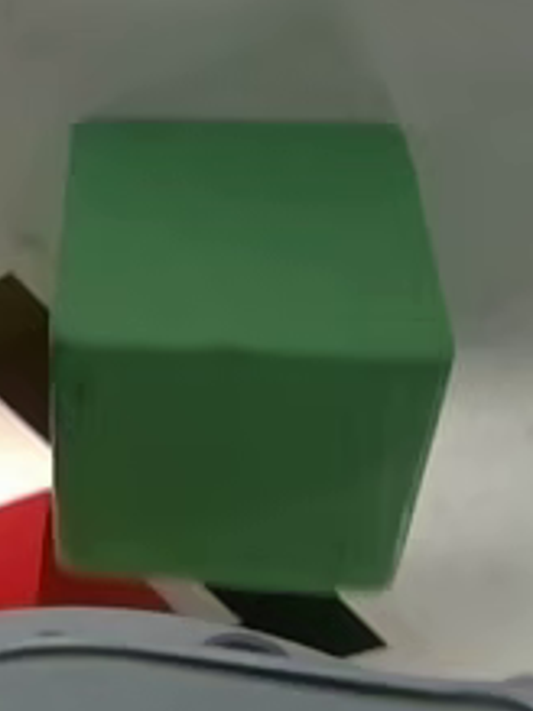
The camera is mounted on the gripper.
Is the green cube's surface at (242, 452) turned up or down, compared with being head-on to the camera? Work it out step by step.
Normal (right, down, forward): x=0.05, y=0.69, z=-0.73
Result: Down
